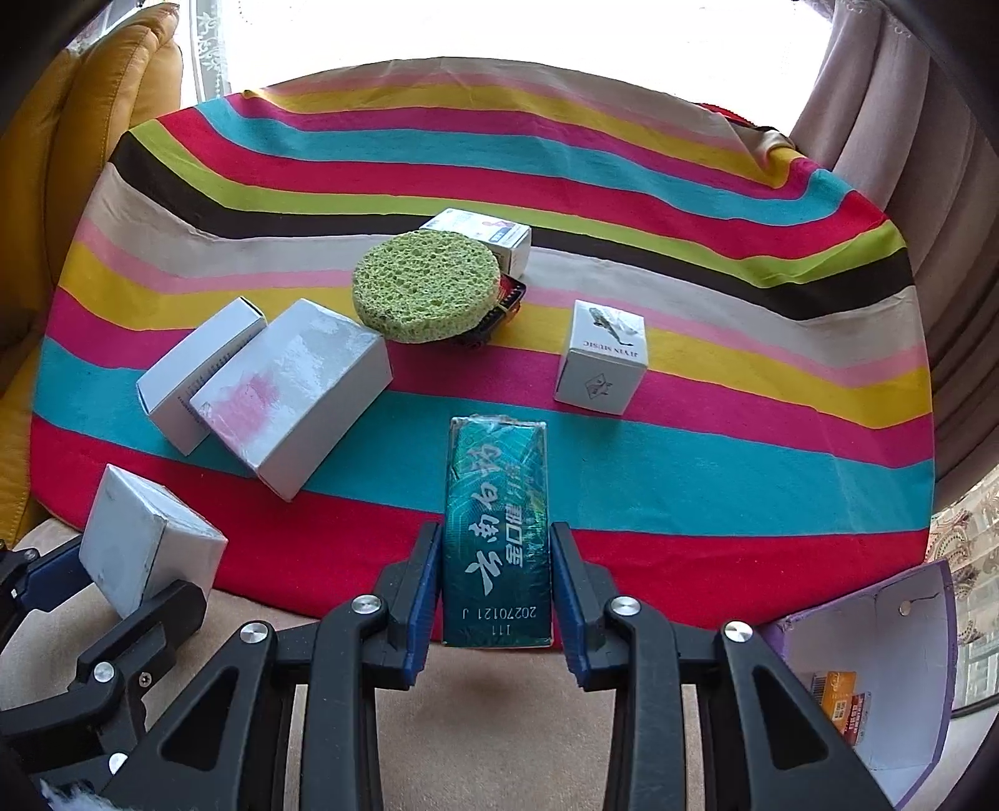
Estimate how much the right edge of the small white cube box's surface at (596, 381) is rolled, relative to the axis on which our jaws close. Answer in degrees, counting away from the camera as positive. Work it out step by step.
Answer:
Normal (right, down, forward): x=-0.22, y=0.77, z=-0.60
Line between the fingertips: x=1.00, y=0.00, z=0.02
Result: -13
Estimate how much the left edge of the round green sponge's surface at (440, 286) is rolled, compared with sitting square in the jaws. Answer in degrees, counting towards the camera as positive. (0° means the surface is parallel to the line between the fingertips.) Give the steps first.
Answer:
Normal (right, down, forward): x=0.08, y=-0.50, z=-0.86
Line between the fingertips: x=1.00, y=0.00, z=0.02
Result: 3
